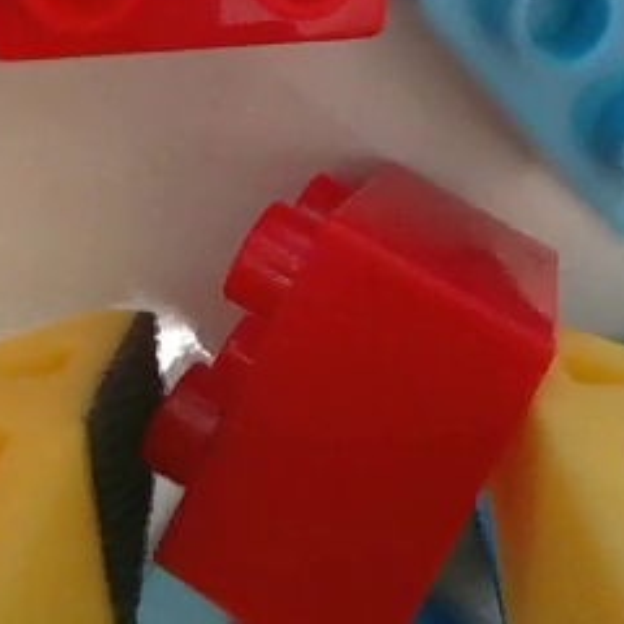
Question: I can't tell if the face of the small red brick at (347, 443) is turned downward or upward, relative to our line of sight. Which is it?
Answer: Down

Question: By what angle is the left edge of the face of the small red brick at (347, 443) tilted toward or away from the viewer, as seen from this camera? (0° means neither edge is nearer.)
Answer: 6 deg away

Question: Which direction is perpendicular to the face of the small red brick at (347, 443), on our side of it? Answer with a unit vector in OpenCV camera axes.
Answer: x=-0.12, y=0.37, z=-0.92

